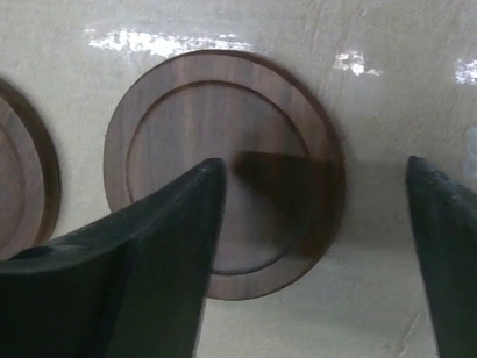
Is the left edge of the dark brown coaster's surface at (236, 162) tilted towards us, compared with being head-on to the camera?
No.

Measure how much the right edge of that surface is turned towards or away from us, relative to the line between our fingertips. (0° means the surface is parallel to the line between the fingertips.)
11 degrees towards.

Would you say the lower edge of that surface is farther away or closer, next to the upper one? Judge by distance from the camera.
Farther away.

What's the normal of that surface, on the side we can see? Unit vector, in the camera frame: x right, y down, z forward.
x=-0.35, y=0.26, z=-0.90

